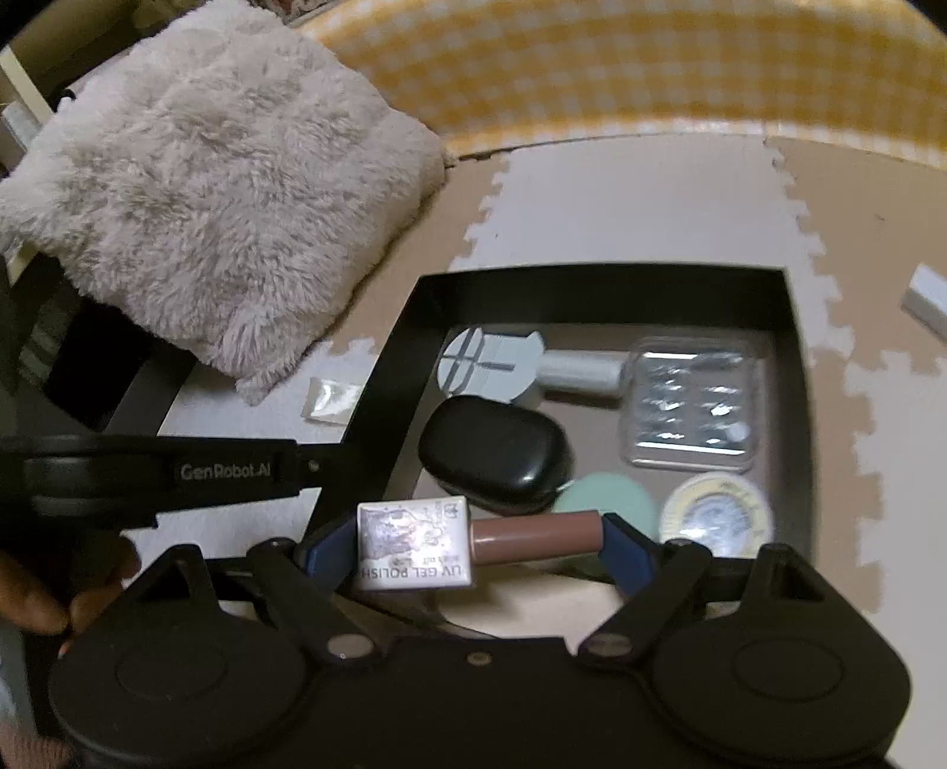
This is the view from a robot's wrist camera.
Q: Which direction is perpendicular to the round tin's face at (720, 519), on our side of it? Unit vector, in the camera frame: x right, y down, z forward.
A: (-0.40, -0.52, -0.76)
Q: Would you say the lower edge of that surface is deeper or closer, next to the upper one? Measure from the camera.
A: closer
